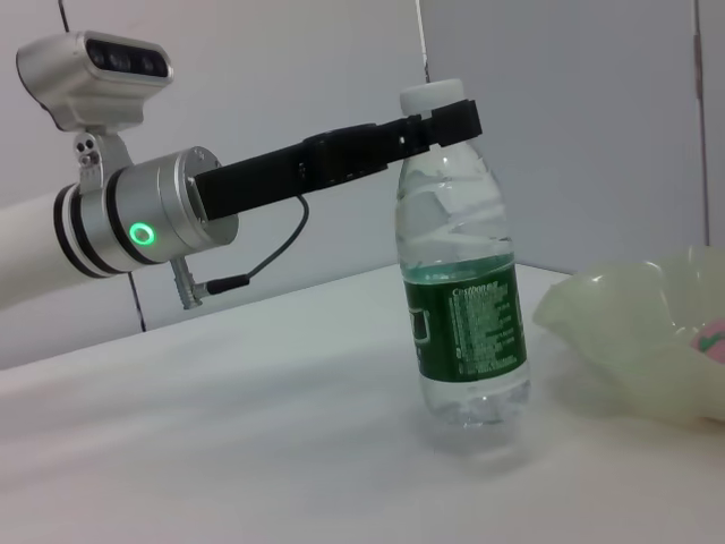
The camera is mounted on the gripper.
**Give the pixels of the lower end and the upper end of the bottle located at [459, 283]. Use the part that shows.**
[488, 424] and [432, 146]

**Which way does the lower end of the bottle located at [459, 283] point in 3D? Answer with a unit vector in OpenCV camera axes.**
x=0.22, y=0.96, z=0.17

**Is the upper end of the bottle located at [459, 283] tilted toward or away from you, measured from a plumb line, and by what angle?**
3° away.

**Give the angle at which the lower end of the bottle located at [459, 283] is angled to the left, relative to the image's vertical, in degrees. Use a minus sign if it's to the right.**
-11

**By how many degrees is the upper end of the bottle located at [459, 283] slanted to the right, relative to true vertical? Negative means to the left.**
-4

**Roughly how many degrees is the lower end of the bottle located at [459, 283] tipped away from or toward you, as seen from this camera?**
13° away.

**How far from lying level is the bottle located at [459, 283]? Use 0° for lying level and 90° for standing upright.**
86°.

